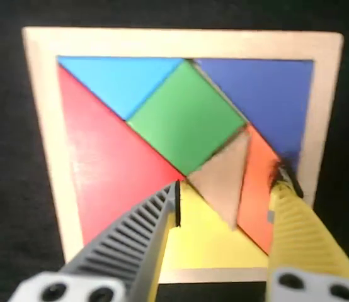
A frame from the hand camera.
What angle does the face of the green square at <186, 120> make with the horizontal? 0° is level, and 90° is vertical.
1°
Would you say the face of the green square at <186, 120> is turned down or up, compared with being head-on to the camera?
down
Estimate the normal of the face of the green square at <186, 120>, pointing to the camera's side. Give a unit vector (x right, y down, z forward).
[-0.05, 0.34, -0.94]
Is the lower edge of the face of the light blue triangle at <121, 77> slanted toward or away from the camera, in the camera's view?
away from the camera
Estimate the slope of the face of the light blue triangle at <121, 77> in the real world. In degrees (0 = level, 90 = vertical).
3°
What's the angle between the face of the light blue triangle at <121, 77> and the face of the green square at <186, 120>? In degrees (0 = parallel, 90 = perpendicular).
4°
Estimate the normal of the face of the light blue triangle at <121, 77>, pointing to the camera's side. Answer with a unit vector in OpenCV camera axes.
[-0.03, 0.40, -0.92]
